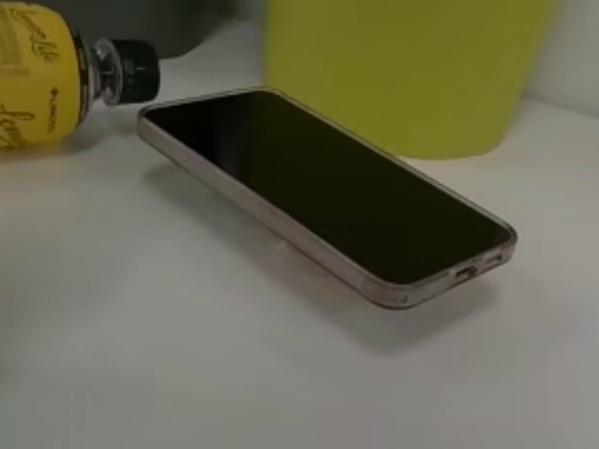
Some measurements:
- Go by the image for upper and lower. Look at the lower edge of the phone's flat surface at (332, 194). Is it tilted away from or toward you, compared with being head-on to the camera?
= Toward.
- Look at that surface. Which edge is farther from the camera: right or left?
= Right.
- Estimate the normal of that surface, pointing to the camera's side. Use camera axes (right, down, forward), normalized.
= (0.14, -0.86, -0.49)
